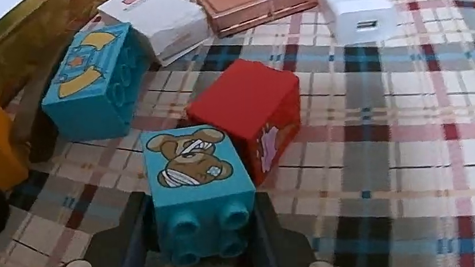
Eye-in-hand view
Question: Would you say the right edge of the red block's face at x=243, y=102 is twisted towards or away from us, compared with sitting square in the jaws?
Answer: Towards us

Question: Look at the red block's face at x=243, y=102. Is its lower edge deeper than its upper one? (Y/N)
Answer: N

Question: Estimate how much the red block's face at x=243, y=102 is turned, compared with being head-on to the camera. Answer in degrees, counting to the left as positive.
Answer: 6

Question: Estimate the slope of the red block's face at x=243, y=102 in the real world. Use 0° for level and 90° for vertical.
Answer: 6°

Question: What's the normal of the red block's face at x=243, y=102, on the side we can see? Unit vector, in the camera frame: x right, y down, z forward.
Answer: [-0.09, -0.63, -0.77]

